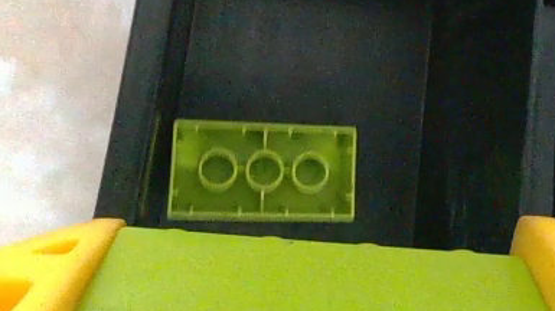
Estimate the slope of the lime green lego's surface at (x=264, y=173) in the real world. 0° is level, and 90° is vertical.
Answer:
4°
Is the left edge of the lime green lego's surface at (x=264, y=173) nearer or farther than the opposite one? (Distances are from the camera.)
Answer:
nearer
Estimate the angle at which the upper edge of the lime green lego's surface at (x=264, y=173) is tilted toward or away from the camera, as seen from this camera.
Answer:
6° toward
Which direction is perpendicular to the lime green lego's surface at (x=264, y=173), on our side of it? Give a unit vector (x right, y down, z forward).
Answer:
[0.16, 0.07, -0.98]
